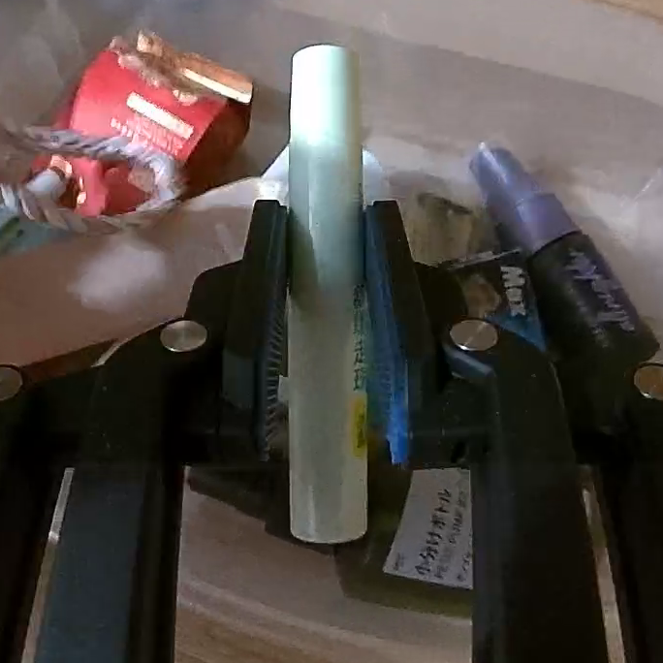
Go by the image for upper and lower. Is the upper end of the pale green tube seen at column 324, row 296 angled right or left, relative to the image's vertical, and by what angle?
1 deg left
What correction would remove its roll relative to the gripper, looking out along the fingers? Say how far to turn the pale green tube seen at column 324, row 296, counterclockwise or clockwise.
Turn it 1 deg clockwise
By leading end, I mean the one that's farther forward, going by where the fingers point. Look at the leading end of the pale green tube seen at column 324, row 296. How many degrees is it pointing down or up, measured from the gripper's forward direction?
48 deg up
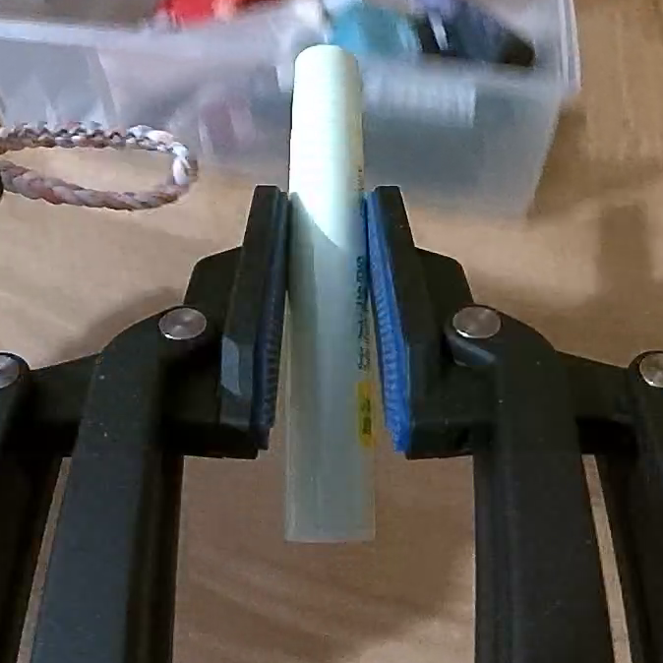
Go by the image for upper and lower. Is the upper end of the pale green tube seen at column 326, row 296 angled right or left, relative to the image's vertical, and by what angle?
0 deg
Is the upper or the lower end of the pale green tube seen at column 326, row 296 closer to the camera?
Lower
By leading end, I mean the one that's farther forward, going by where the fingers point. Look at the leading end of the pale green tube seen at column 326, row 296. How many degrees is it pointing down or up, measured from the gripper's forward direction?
41 deg up
